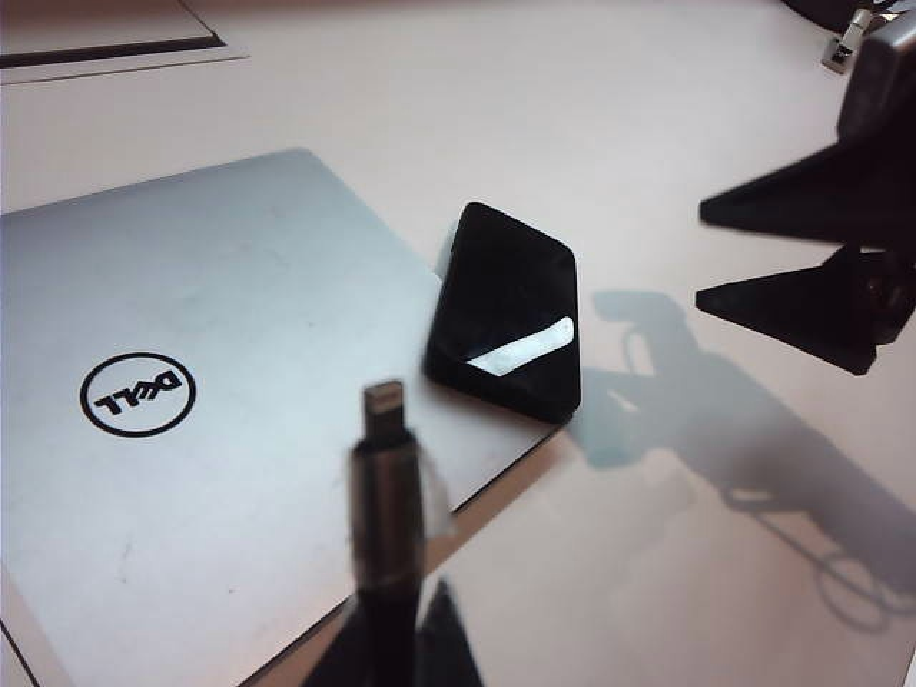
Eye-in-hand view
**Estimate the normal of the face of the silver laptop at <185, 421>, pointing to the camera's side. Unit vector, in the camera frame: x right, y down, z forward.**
(0.31, -0.63, -0.71)

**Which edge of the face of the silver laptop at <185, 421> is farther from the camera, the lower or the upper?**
upper

